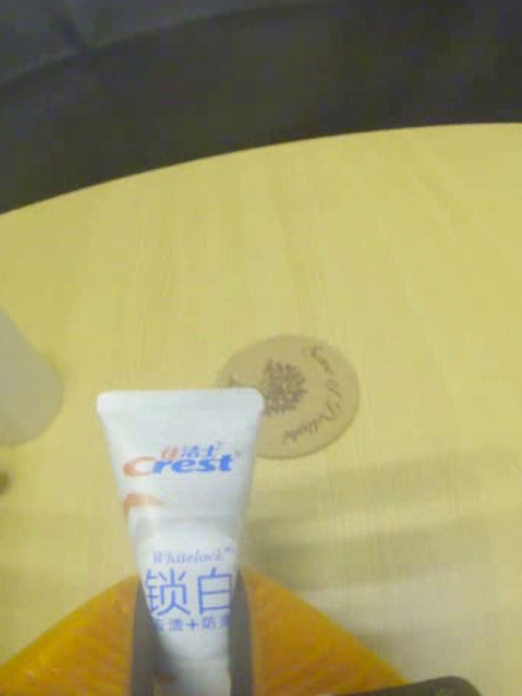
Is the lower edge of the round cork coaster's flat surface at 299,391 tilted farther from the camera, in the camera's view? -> nope
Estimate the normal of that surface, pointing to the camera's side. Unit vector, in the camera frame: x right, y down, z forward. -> x=-0.15, y=-0.61, z=-0.78
